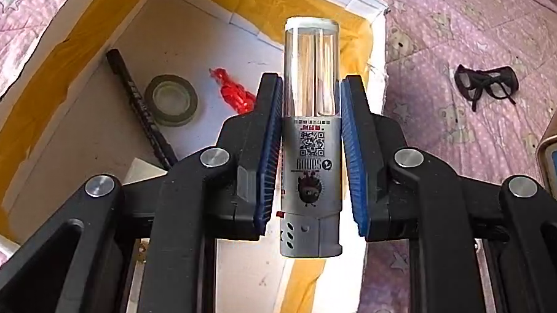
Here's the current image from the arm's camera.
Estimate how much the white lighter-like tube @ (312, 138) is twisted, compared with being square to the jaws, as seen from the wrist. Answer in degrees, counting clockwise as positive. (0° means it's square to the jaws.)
0
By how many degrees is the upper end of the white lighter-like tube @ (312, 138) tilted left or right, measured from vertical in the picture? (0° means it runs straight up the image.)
0 degrees.
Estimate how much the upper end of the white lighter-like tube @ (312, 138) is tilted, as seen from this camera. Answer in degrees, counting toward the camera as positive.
-6
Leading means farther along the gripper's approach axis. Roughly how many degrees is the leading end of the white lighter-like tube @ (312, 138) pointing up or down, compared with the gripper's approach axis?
47 degrees up.
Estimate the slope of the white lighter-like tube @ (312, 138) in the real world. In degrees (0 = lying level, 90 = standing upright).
15 degrees.
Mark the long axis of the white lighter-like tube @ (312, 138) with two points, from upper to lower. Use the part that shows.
(312, 17) and (312, 257)
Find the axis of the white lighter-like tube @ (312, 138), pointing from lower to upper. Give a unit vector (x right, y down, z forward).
[0.02, -1.00, 0.04]
